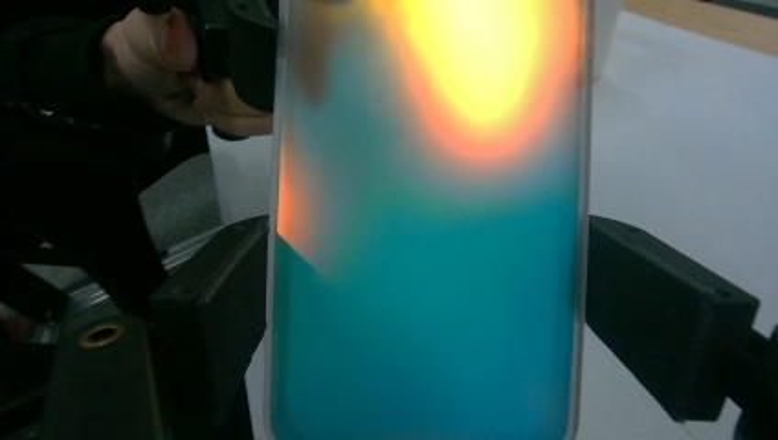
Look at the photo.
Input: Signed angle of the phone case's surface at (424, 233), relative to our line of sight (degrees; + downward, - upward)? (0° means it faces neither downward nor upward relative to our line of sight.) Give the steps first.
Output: Normal (right, down, forward): (0.00, -0.09, -1.00)
Result: -3
